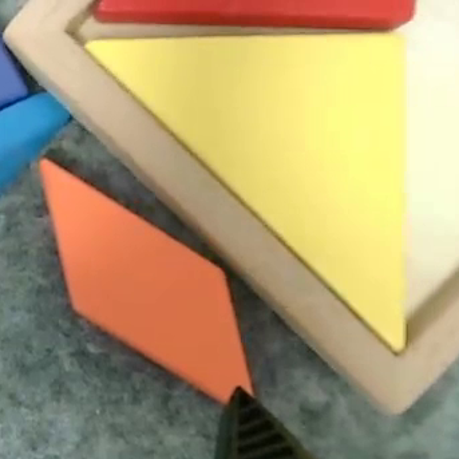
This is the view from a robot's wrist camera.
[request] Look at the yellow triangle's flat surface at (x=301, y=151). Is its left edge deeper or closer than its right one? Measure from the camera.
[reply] closer
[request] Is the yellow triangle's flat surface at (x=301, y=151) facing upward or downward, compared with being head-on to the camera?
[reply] up
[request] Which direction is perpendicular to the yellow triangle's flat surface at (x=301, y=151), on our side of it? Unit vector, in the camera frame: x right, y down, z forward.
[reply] (0.27, -0.21, -0.94)
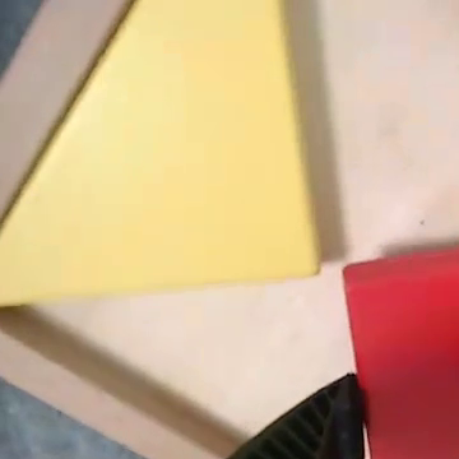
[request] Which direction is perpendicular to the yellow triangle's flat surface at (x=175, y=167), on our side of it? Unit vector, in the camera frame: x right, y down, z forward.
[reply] (-0.26, 0.30, -0.92)
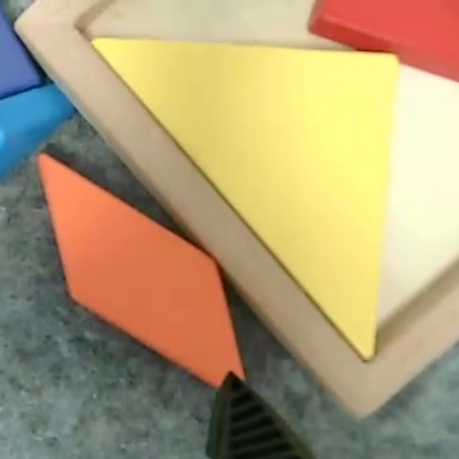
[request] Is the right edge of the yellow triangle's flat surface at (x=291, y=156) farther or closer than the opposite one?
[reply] farther
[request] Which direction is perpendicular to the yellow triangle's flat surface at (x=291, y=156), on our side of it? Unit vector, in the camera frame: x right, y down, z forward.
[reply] (0.25, -0.07, -0.97)
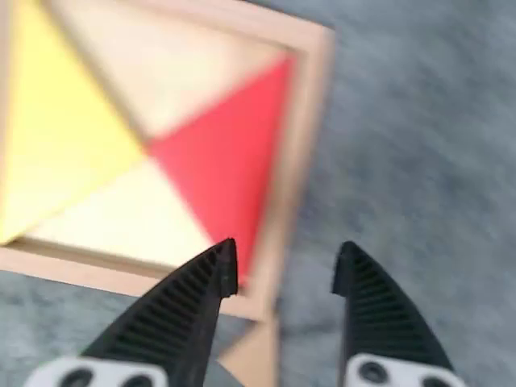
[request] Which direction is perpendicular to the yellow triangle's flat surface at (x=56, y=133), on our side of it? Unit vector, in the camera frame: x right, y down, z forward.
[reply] (0.06, 0.18, -0.98)
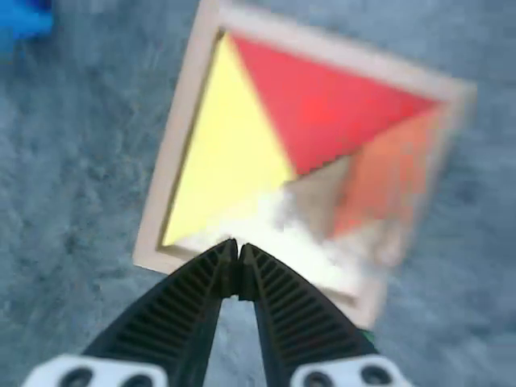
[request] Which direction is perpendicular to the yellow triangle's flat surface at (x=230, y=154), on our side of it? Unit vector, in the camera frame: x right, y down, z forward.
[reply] (-0.03, 0.23, -0.97)
